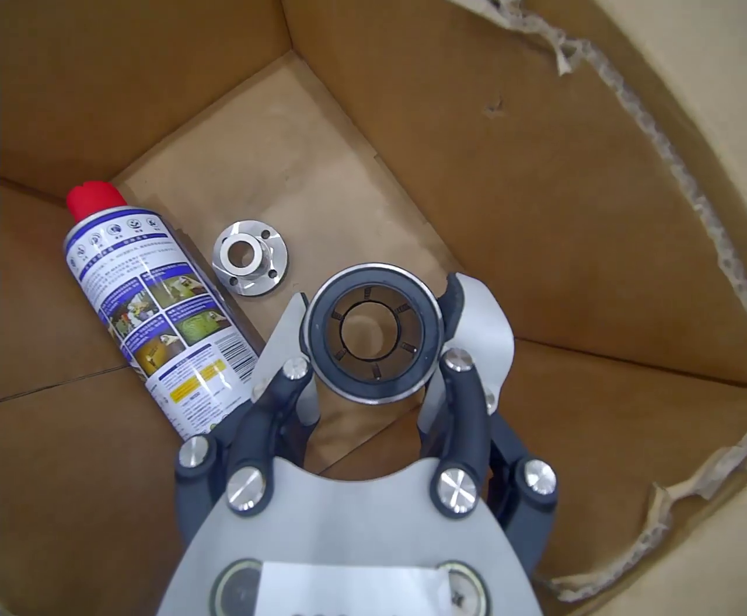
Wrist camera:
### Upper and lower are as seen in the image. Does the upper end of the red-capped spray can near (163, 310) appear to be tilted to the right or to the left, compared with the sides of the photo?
to the left

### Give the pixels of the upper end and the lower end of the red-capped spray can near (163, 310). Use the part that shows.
(86, 183) and (233, 413)

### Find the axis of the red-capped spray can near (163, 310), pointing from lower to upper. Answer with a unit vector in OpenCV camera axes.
x=-0.58, y=-0.82, z=-0.03

